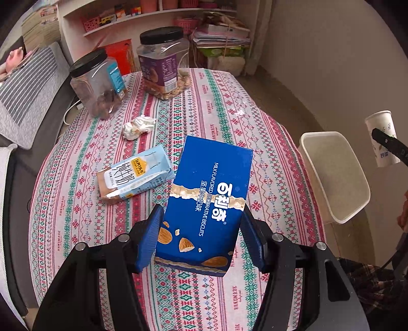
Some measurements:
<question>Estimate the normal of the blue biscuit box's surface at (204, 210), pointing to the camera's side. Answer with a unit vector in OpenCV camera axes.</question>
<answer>[0.01, -0.33, -0.94]</answer>
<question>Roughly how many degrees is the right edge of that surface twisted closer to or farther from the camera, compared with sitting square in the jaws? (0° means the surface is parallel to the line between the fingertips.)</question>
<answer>Closer by 1°.</answer>
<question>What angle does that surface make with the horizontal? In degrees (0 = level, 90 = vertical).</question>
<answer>10°.</answer>
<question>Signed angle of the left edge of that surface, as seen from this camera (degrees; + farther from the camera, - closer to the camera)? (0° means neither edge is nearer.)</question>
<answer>-1</answer>
